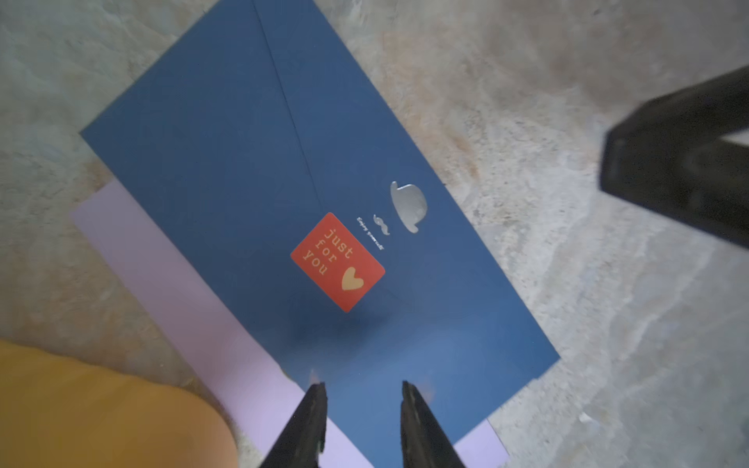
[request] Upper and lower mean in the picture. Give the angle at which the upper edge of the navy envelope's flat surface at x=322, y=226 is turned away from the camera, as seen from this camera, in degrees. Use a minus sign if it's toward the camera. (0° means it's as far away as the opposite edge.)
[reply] -5
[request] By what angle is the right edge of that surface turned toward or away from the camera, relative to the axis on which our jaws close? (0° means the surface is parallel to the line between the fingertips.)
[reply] 2° away.
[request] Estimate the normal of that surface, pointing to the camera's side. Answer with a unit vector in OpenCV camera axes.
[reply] x=0.08, y=0.11, z=-0.99
